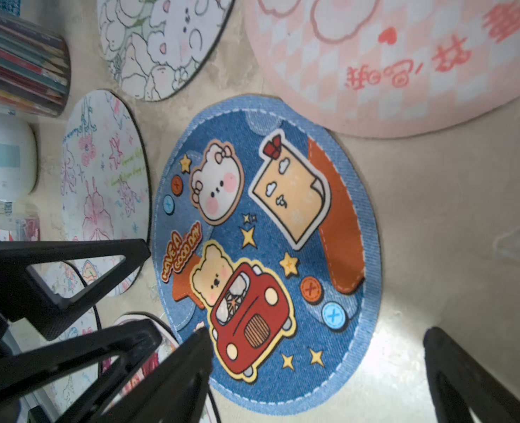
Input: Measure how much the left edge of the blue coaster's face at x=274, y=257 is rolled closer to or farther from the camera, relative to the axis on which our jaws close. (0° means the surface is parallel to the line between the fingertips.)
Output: 26 degrees farther
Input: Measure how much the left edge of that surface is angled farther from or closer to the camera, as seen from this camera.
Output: 37 degrees farther
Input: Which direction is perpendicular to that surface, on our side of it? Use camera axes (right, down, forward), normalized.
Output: [-0.64, 0.04, -0.77]
